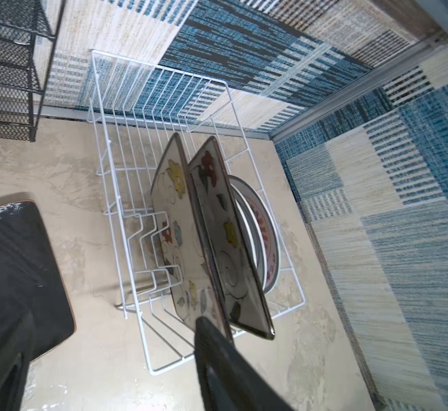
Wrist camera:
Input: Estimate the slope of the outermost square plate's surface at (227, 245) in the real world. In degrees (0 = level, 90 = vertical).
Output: 67°
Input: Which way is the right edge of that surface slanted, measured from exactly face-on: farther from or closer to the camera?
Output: Closer
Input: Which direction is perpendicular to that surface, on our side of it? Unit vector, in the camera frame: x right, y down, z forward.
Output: [-0.87, 0.15, -0.48]
